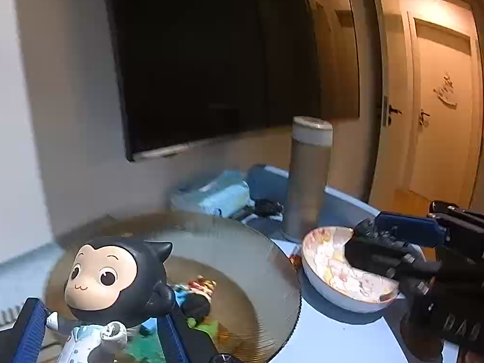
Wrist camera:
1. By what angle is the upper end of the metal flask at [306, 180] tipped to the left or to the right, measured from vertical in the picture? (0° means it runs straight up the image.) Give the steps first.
Ends: upper [312, 117]; lower [295, 242]
Result: 8° right
